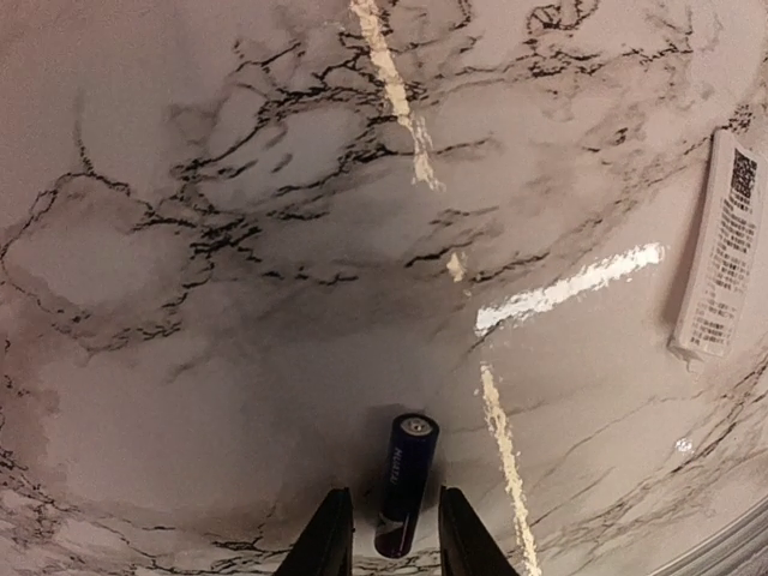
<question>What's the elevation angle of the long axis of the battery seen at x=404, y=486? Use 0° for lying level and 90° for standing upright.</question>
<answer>2°</answer>
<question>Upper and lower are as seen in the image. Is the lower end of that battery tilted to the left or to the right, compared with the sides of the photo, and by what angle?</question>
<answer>12° left</answer>
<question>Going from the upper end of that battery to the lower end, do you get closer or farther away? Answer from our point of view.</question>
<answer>farther away</answer>
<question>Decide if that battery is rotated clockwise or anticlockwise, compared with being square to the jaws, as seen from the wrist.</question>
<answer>clockwise</answer>
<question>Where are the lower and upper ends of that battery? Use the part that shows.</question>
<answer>x=389, y=557 and x=419, y=414</answer>
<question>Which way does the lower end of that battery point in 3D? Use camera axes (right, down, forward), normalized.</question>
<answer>[-0.13, 0.96, 0.24]</answer>
